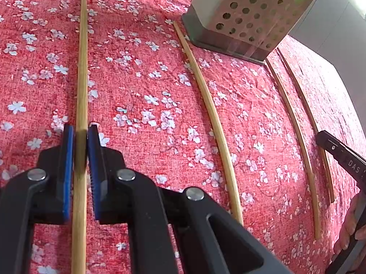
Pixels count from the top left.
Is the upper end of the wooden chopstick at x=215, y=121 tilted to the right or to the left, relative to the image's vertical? Left
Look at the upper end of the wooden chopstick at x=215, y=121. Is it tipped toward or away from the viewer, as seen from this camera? Away
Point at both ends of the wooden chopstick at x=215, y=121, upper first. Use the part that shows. x=173, y=21 and x=238, y=226
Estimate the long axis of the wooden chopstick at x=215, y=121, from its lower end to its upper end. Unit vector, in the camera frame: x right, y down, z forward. (-0.25, -0.91, 0.33)
